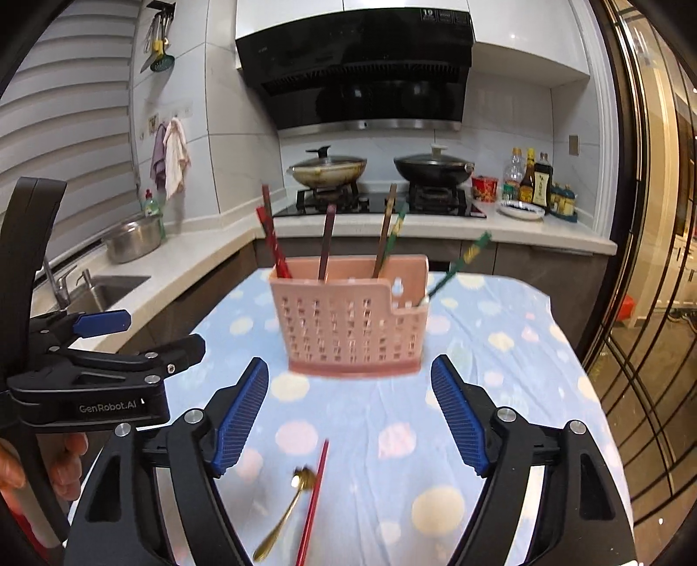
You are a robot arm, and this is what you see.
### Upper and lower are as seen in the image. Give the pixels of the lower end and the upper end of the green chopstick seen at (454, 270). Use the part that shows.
(418, 306) and (490, 233)

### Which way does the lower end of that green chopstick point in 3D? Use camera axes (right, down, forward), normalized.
[-0.42, 0.62, 0.66]

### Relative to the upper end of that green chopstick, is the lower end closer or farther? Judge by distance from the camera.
Farther.

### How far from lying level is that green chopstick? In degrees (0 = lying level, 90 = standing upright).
57°.

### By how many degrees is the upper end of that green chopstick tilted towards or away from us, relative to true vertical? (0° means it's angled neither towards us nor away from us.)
Towards us by 6°.

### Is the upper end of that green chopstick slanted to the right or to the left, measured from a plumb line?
To the right.

